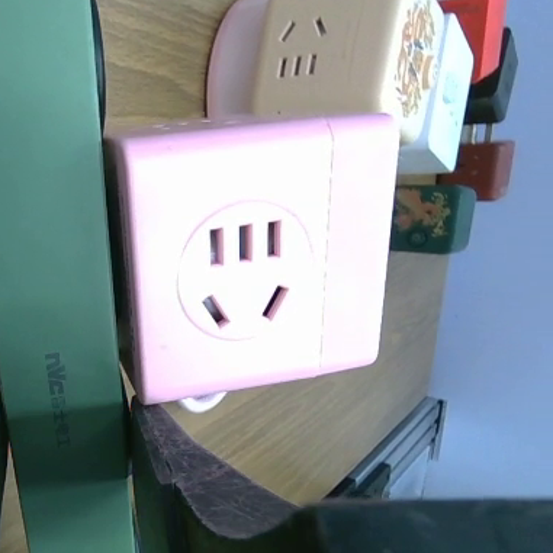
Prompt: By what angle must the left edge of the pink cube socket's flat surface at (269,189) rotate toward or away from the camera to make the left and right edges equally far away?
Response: turn it away from the camera by 25°

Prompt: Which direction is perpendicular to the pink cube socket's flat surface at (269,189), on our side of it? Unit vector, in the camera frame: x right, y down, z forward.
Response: x=0.43, y=0.23, z=-0.87

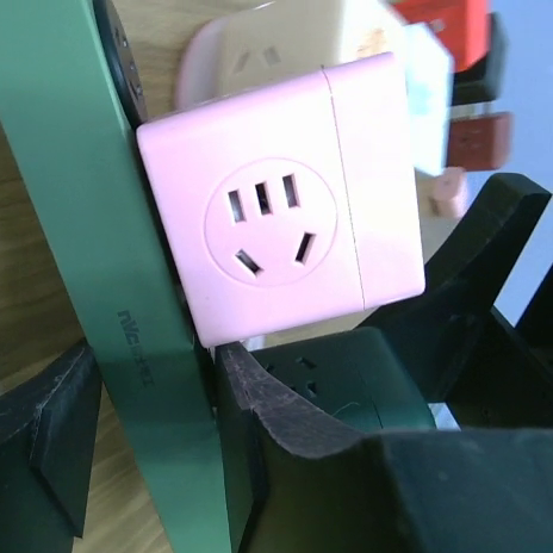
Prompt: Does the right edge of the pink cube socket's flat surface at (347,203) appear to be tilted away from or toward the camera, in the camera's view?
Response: away from the camera

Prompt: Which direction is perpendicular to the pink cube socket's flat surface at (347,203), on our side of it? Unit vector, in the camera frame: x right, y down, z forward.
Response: x=0.18, y=0.35, z=-0.92

